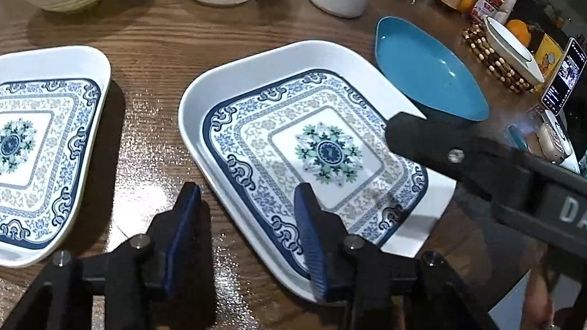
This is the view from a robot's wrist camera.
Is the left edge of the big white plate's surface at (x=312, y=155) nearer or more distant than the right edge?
nearer
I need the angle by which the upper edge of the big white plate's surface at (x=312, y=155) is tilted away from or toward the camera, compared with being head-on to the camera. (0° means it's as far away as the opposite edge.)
away from the camera by 31 degrees
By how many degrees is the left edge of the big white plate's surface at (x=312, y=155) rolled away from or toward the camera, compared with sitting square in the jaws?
toward the camera by 7 degrees
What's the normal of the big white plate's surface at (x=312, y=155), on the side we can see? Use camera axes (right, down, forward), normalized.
(0.26, -0.46, -0.85)
